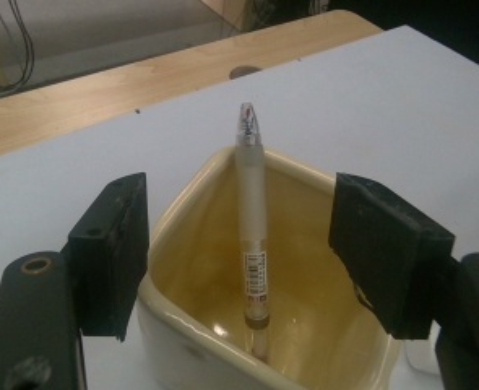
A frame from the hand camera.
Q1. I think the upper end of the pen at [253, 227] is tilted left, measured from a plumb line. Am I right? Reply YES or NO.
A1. YES

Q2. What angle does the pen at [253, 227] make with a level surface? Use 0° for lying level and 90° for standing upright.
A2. 53 degrees

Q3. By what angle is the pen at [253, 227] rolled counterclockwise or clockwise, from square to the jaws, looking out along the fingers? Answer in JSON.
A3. {"direction": "counterclockwise", "degrees": 5}

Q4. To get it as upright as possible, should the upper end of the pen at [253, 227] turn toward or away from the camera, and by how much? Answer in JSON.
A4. {"turn": "toward", "degrees": 31}

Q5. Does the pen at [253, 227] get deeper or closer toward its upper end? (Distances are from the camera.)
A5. closer

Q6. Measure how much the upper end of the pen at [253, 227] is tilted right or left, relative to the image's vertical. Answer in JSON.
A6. {"direction": "left", "degrees": 3}

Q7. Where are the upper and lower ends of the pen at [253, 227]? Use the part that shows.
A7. [247, 103] and [259, 359]

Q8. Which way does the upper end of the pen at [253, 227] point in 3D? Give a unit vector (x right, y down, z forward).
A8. (-0.06, -0.96, -0.28)

